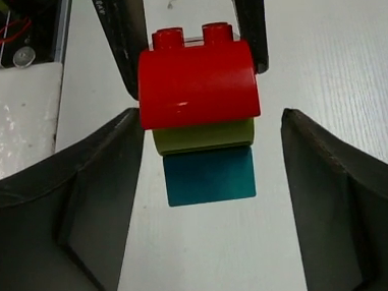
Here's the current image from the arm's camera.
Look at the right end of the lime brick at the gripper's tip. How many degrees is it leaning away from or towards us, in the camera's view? 8° towards us.
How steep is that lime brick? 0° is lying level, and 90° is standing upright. 0°.
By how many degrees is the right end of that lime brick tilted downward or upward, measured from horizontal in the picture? 7° upward.
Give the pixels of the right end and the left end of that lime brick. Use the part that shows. column 254, row 131 and column 153, row 144
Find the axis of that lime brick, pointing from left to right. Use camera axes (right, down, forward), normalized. [0.98, -0.12, -0.16]
